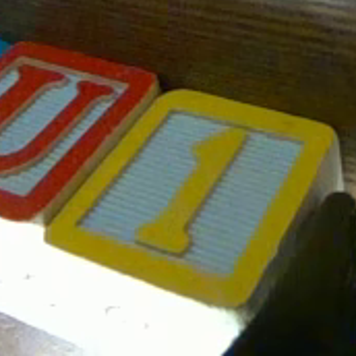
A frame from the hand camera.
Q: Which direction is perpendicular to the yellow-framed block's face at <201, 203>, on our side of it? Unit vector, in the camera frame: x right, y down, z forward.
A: [-0.22, -0.62, -0.76]
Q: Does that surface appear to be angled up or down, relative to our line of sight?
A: Up.
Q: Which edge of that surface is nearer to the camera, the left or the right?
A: Right.
